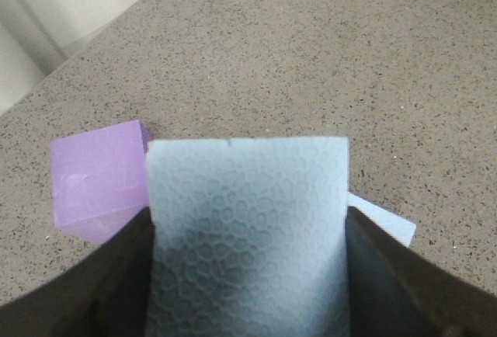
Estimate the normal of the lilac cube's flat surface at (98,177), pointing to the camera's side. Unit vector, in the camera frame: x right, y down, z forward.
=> x=-0.05, y=-0.35, z=-0.94
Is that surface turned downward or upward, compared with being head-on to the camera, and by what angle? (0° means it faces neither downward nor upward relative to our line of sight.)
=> up by 21 degrees
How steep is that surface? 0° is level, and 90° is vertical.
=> 1 degree
